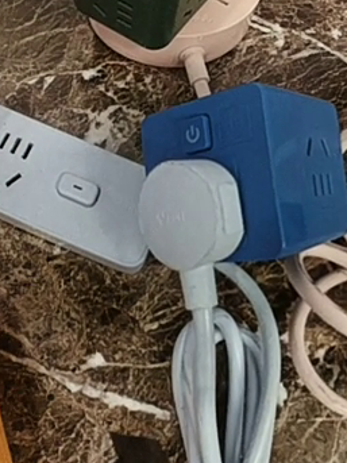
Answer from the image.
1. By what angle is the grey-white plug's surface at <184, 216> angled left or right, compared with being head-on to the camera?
32° left
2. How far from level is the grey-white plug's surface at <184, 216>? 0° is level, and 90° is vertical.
43°
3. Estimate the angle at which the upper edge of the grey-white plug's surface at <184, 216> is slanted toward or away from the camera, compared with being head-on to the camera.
6° toward
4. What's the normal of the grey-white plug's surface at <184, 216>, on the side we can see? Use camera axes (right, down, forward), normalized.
x=-0.54, y=0.11, z=-0.83
